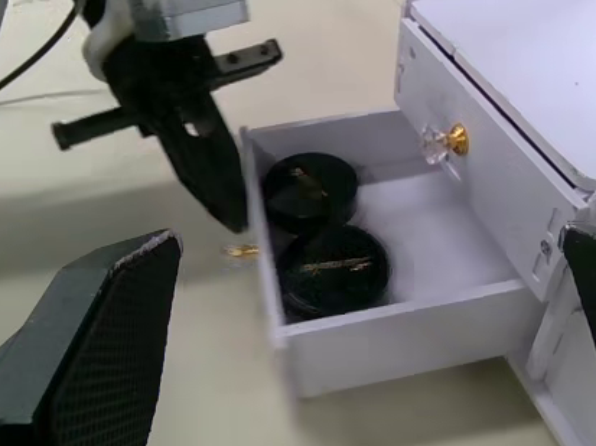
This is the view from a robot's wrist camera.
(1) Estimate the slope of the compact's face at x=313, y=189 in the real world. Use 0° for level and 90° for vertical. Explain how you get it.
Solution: Normal (right, down, forward): x=-0.04, y=-0.65, z=-0.76
Up: x=-0.04, y=-0.72, z=-0.70
Result: 6 degrees
